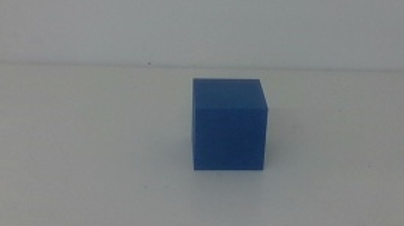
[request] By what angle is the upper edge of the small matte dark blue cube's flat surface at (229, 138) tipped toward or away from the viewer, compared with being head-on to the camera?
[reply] 34 degrees toward
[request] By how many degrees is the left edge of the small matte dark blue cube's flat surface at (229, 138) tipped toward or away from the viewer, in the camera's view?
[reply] 5 degrees toward
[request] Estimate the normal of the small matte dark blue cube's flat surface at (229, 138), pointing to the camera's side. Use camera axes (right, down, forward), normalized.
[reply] x=0.04, y=0.52, z=-0.85
